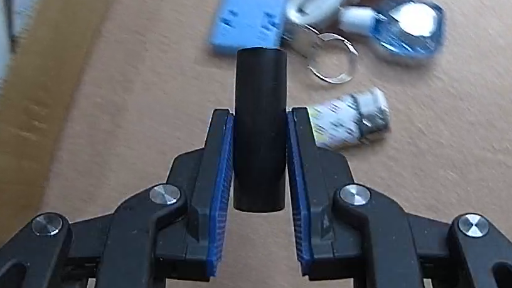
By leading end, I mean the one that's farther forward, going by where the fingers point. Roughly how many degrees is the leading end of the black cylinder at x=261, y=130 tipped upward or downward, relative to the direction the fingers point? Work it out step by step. Ends: upper x=264, y=48; lower x=257, y=212
Axis, lower to upper (right, down, forward): [0.05, -1.00, -0.05]
Fingers: [0.01, -0.54, 0.84]
Result: Up by 60 deg
